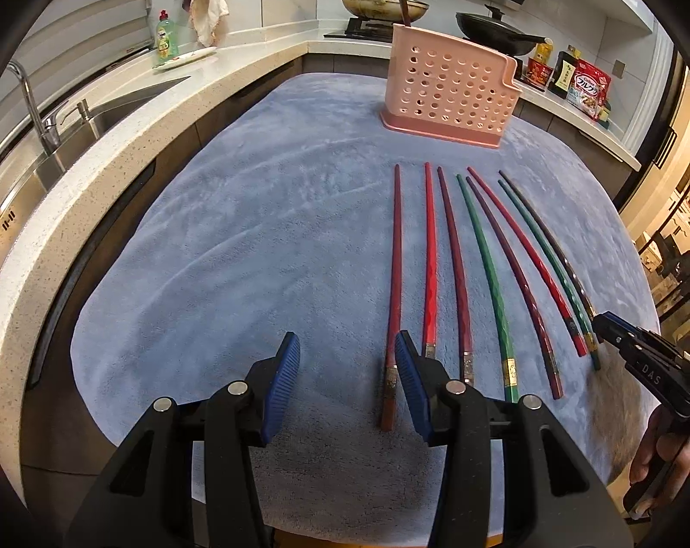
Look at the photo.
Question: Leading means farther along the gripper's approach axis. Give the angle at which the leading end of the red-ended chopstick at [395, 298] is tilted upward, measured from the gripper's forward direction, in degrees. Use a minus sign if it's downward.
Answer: 41

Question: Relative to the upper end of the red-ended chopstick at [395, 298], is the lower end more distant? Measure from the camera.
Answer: No

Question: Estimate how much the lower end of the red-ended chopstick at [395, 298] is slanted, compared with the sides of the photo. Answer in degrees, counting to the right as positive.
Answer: -3

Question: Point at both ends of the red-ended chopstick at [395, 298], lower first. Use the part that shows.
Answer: [385, 431] and [396, 164]

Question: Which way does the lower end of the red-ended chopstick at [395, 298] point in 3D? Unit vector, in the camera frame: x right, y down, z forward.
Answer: [-0.13, 0.84, -0.53]

